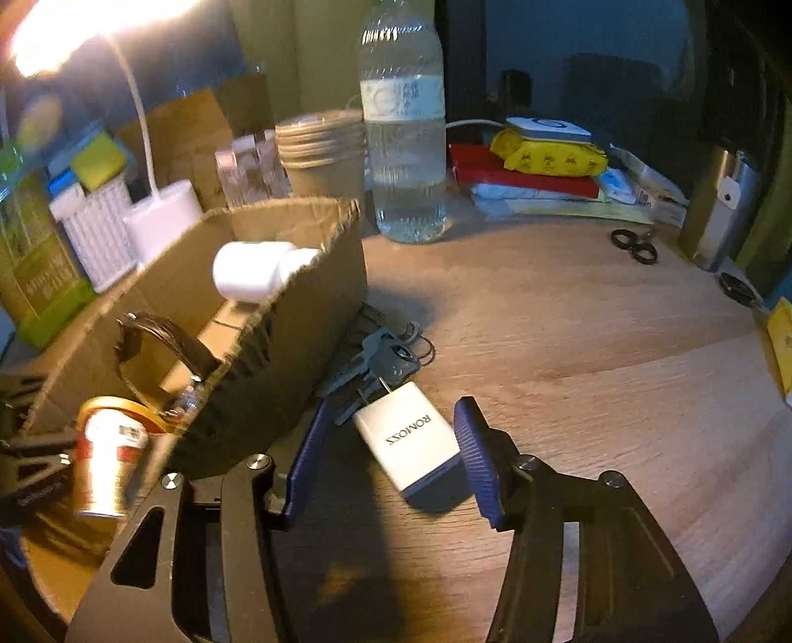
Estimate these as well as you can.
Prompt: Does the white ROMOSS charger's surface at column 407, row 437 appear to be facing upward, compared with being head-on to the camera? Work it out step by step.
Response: Normal (right, down, forward): [-0.16, -0.72, -0.68]
Result: Yes.

